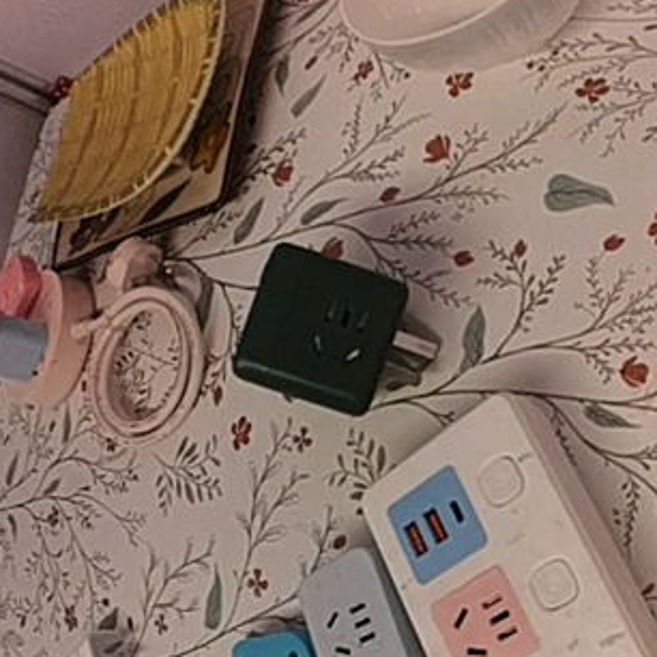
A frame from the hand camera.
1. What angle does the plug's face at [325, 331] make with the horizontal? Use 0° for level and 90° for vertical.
42°
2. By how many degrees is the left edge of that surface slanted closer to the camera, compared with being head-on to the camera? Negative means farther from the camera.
0
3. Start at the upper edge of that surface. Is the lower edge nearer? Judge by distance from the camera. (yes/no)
yes
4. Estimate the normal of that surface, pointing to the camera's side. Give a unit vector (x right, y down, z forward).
(0.01, -0.15, -0.99)
